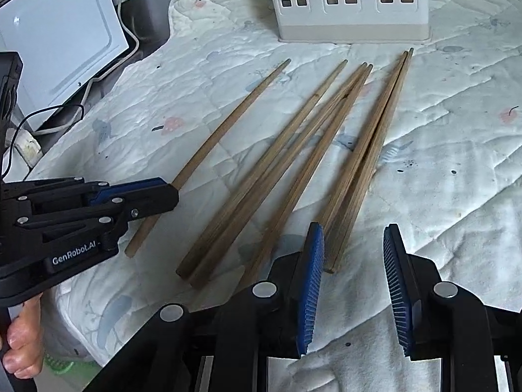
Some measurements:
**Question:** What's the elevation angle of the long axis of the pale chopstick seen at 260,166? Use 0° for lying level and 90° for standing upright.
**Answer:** 1 degree

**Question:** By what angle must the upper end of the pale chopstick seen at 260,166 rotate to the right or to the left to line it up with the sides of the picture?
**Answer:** turn it left by 38 degrees

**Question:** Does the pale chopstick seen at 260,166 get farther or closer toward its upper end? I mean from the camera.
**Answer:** farther

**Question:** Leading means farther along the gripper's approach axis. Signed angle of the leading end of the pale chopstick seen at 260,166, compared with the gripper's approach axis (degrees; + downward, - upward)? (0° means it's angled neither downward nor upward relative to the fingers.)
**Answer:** -31

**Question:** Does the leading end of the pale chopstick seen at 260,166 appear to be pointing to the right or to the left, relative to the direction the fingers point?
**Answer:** right

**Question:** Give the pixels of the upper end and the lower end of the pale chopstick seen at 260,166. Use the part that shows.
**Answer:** 347,60 and 180,277

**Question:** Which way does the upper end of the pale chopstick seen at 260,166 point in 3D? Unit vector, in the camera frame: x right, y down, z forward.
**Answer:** [0.53, -0.74, 0.42]

